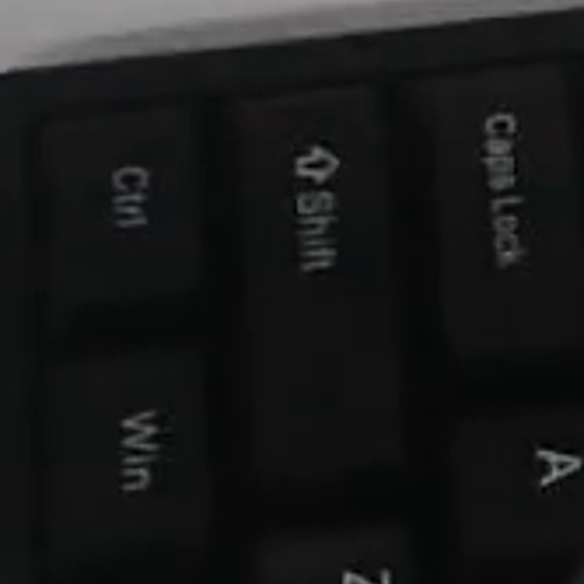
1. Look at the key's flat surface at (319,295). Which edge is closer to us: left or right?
right
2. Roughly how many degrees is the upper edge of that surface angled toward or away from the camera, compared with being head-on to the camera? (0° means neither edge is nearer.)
10 degrees away
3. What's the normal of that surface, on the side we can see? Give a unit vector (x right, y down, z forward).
[-0.30, -0.17, -0.94]
